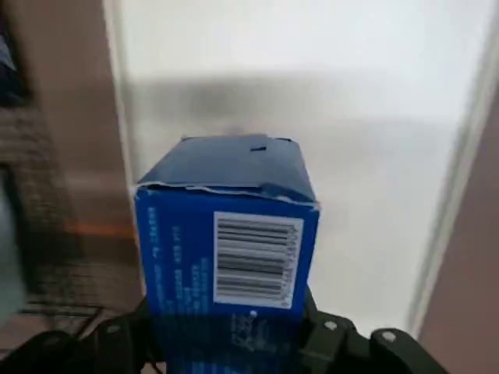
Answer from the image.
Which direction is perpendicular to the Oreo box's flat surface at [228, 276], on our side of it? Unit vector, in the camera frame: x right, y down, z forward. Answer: (-0.05, 0.41, -0.91)
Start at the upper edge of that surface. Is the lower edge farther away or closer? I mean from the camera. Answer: Farther away.
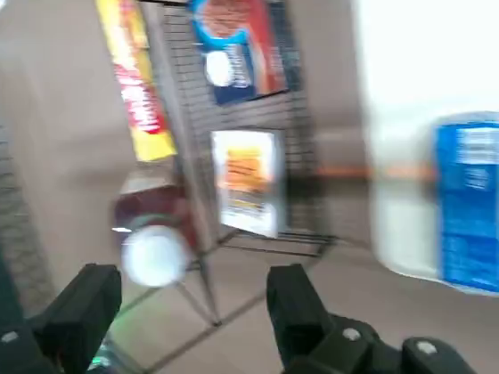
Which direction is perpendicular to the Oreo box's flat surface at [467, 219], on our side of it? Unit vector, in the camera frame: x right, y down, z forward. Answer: (-0.68, 0.28, -0.68)
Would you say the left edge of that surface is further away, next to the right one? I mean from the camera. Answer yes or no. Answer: Yes.
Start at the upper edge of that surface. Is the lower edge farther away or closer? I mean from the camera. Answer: Farther away.
